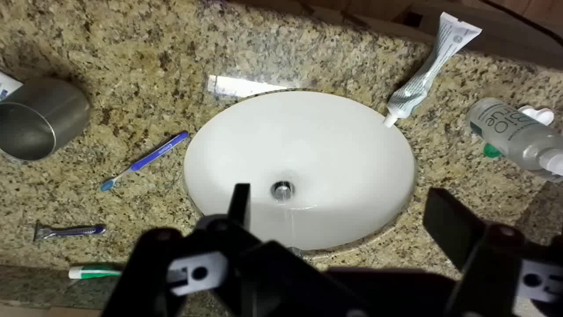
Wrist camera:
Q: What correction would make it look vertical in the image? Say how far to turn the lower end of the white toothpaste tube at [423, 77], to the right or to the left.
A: Turn it right by 38°.
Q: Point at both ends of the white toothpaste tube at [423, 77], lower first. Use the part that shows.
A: [386, 126] and [467, 21]
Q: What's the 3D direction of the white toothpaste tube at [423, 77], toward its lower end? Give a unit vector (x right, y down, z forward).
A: x=-0.45, y=0.75, z=0.49
